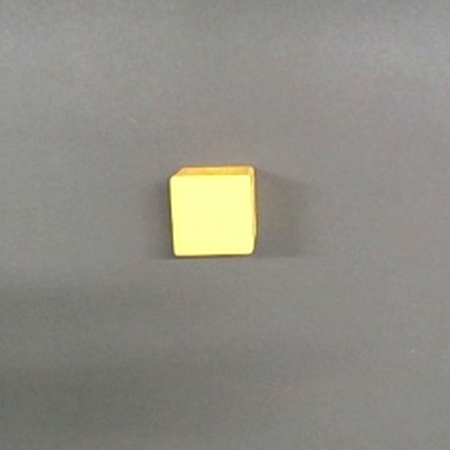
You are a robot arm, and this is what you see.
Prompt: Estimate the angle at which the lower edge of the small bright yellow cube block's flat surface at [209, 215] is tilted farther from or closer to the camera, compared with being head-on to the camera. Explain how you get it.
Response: Normal (right, down, forward): (0.00, 0.18, -0.98)
Result: Farther by 9°

